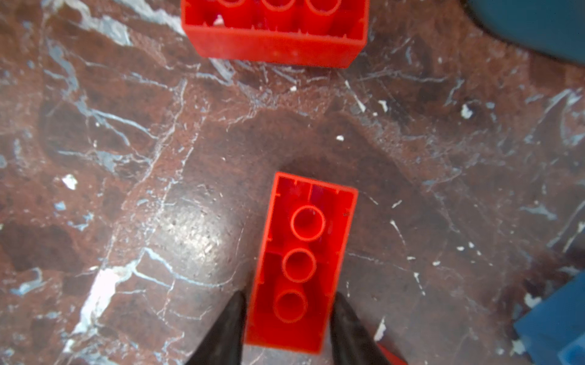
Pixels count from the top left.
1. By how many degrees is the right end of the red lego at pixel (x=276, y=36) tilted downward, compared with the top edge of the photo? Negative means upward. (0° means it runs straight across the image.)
3
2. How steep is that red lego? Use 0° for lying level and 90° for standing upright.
2 degrees.
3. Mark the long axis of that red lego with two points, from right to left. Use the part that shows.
(x=366, y=40) and (x=183, y=31)
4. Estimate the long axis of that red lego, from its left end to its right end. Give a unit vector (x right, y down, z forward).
x=1.00, y=0.03, z=0.06
